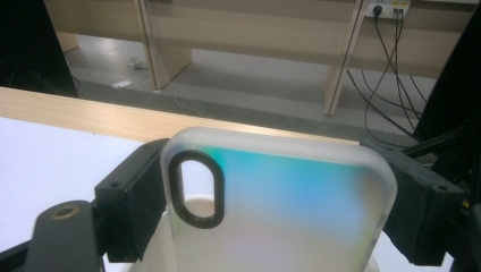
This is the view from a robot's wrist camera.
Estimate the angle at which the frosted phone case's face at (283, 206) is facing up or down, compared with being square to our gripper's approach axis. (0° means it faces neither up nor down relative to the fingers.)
6° down
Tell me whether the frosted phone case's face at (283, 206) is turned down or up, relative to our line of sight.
down
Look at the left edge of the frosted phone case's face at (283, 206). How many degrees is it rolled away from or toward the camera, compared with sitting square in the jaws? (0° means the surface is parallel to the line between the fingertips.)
8° away from the camera
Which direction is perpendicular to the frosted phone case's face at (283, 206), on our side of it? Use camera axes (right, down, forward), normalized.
[-0.14, 0.40, -0.90]
